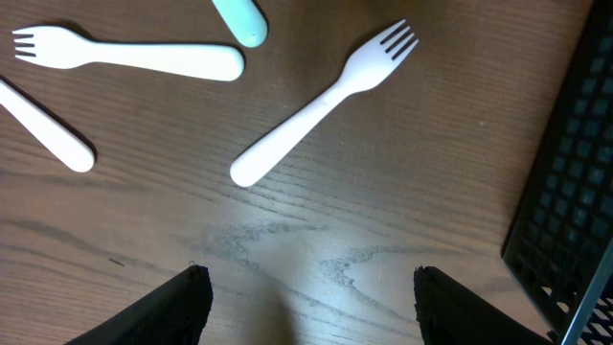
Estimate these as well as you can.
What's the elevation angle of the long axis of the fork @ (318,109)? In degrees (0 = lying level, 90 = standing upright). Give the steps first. Ends: right (412,30); left (233,180)
Axis, left to right (right, down, forward): x=0.76, y=-0.60, z=-0.25
Up: x=-0.05, y=0.26, z=-0.96
Result: 3°.
